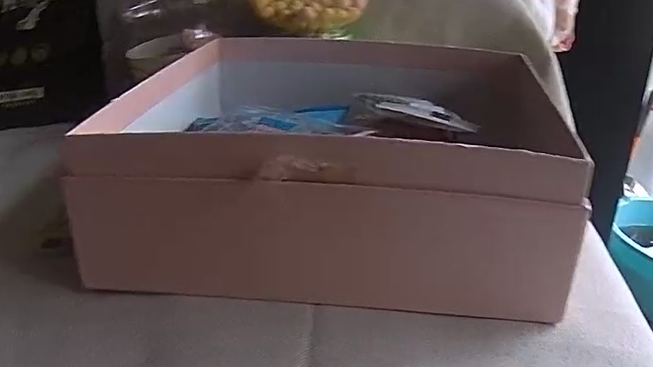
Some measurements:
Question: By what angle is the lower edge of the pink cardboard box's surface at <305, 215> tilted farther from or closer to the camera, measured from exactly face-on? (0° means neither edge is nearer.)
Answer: 24 deg farther

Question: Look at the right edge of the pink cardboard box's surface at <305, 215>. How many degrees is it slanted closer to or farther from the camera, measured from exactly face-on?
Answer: 9 deg closer

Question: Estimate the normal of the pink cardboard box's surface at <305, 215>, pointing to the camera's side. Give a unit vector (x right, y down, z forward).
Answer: x=-0.12, y=0.36, z=-0.93

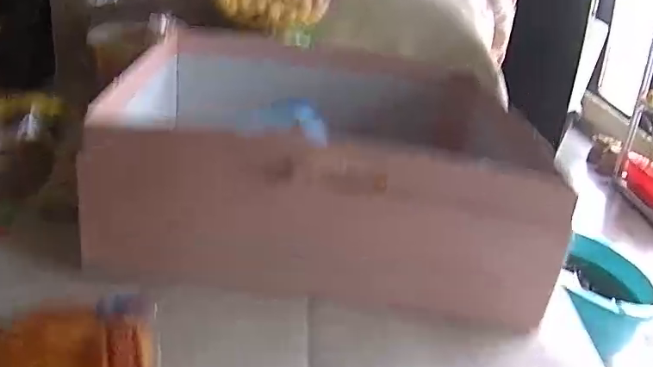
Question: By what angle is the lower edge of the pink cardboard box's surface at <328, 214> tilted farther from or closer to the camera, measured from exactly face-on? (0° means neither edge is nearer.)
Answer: 24 deg farther

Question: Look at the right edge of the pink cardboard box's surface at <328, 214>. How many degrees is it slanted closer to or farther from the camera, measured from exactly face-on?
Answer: 1 deg farther

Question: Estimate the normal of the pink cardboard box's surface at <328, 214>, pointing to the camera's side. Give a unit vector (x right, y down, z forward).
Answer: x=0.01, y=0.37, z=-0.93

